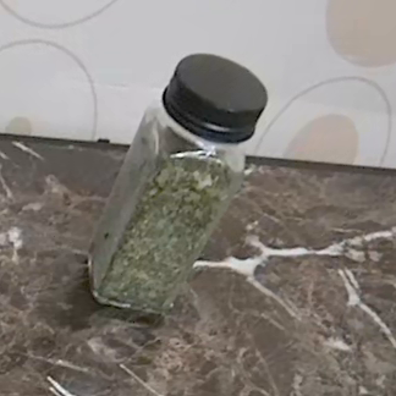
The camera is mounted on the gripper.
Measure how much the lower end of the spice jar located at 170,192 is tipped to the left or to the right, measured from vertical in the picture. 25 deg left
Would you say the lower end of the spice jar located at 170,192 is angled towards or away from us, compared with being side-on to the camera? away
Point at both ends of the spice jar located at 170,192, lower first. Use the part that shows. 116,308 and 231,61
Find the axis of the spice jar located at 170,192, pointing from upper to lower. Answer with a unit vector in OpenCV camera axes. (-0.39, 0.80, 0.45)
